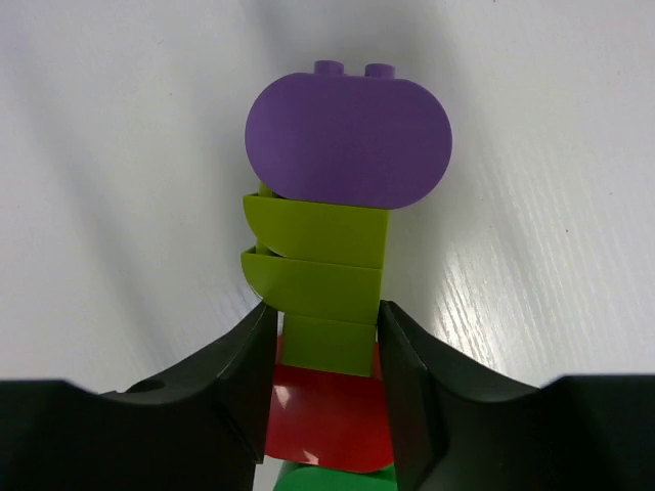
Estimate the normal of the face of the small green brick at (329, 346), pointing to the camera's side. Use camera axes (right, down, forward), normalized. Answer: [-0.09, 0.21, -0.97]
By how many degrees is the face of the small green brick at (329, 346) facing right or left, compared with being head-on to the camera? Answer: Left by 5 degrees
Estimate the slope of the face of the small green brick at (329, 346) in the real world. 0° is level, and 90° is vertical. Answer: 3 degrees
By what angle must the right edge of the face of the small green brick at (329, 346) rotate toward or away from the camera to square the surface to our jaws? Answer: Turn it away from the camera by 4 degrees
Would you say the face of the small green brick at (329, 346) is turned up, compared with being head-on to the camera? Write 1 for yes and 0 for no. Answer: 0
